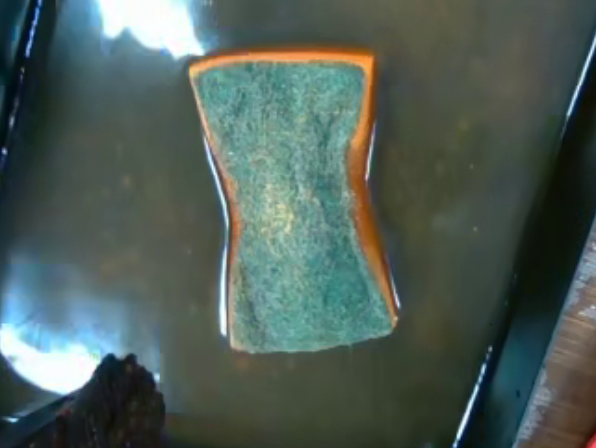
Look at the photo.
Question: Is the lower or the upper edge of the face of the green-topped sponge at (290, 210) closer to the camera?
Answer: upper

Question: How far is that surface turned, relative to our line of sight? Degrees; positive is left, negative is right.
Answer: 4

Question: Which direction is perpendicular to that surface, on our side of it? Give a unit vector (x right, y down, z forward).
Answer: [-0.06, 0.26, -0.96]

